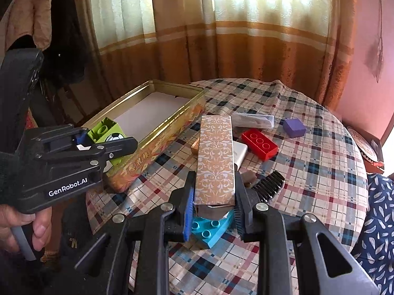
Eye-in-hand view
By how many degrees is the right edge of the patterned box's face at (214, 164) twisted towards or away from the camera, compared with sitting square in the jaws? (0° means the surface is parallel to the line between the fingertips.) 3 degrees towards
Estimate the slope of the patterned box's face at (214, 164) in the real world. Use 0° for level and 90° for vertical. 11 degrees
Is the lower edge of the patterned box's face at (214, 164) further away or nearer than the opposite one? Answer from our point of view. nearer
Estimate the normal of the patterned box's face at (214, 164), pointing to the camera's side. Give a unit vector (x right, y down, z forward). (-0.12, -0.57, -0.81)
